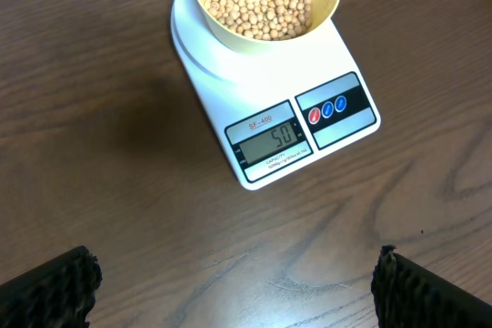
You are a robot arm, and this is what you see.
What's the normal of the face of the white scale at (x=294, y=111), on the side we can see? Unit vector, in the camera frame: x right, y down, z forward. [0.16, -0.06, -0.99]
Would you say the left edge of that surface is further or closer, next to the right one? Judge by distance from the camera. Closer.
